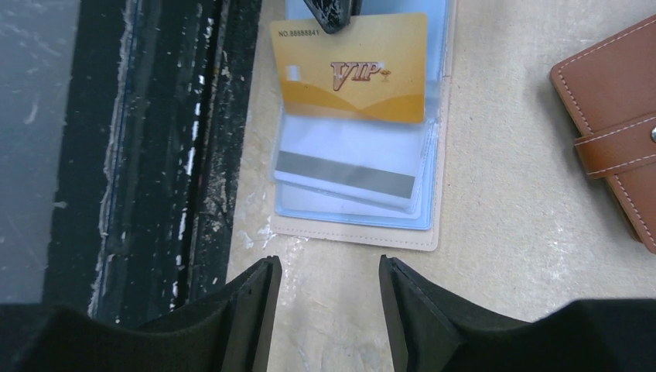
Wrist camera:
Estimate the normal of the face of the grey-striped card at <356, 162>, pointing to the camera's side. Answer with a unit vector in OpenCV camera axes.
x=-0.25, y=-0.06, z=-0.97

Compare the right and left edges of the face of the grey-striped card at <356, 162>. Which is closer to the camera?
the right edge

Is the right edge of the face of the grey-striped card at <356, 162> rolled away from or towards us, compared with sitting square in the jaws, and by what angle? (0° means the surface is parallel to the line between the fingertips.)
14° towards us

